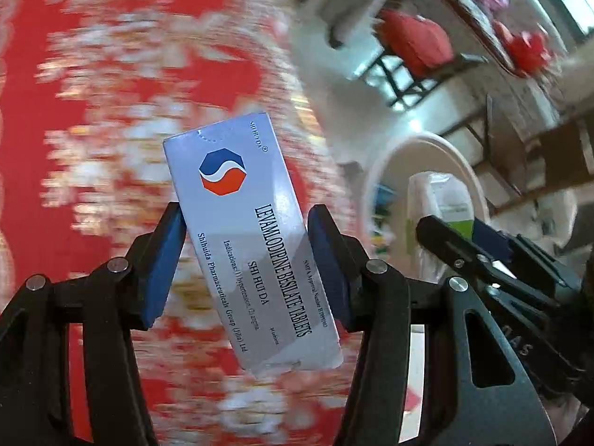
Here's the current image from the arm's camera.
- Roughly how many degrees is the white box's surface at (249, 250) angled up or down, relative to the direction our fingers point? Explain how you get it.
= Normal (right, down, forward): (0.20, 0.06, -0.98)
Fingers: (-0.17, -0.52, 0.84)
Result: 28 degrees up
